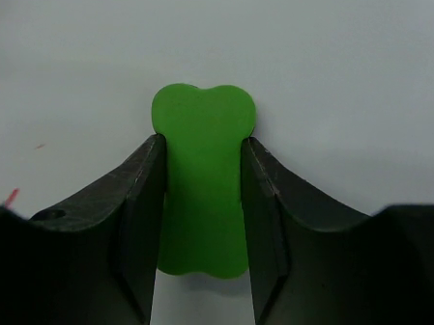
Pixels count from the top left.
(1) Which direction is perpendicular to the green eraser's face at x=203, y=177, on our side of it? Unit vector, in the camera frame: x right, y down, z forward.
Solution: x=-0.01, y=0.10, z=-0.99
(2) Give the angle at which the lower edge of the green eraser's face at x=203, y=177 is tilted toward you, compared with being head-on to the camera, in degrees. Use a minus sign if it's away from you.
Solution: -8
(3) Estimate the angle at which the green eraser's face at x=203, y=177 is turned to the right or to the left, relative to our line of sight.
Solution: To the left by 3 degrees
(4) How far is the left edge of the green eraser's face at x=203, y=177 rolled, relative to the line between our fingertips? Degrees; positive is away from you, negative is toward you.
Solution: 3
